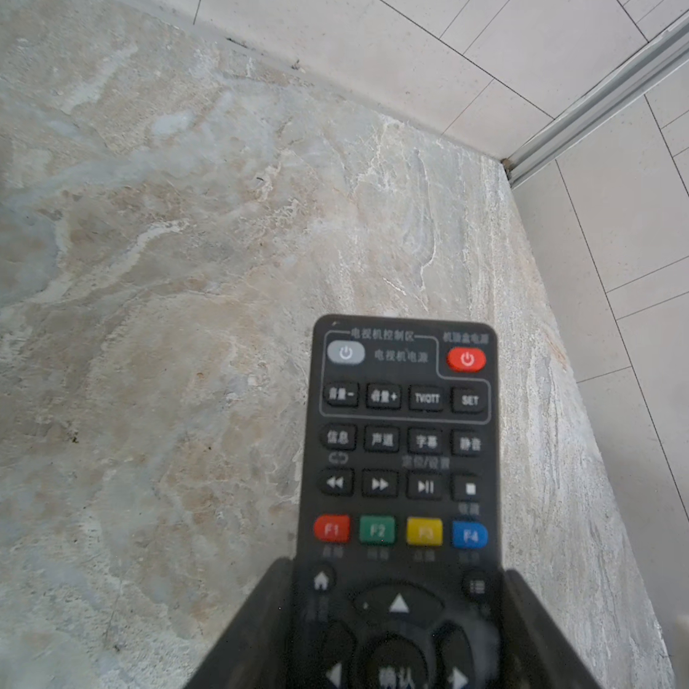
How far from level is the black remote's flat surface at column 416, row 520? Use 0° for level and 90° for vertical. 36°
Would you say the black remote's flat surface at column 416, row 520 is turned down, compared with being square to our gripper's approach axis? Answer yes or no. no
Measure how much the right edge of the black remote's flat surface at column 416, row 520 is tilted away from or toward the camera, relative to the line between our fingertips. away by 3°
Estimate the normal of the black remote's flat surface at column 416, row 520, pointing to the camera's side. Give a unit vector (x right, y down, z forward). (-0.04, -0.27, -0.96)
